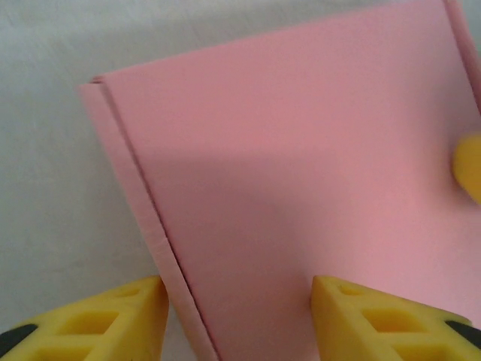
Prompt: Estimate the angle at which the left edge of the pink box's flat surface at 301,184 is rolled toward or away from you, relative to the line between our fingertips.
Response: Toward me by 20°

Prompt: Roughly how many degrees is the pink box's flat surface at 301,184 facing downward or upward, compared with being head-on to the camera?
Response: Upward by 4°

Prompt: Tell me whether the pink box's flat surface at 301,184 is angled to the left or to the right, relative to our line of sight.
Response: To the right

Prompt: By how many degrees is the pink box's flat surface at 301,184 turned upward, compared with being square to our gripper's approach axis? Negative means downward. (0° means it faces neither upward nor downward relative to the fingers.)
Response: 30

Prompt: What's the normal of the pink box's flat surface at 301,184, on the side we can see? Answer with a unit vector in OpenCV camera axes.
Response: [0.35, -0.07, -0.94]

